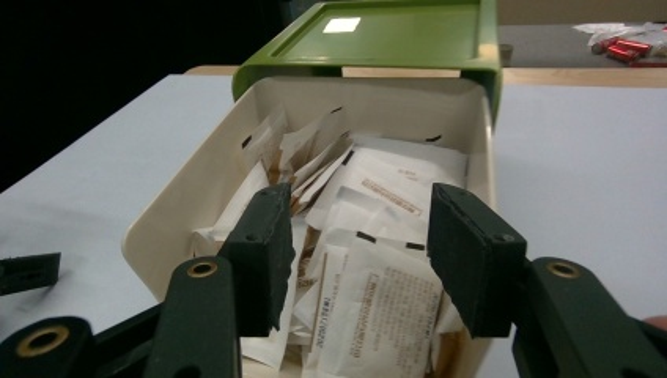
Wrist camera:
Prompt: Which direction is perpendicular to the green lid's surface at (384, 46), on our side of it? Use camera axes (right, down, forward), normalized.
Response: x=-0.11, y=-0.75, z=-0.65

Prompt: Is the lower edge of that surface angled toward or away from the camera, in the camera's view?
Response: toward

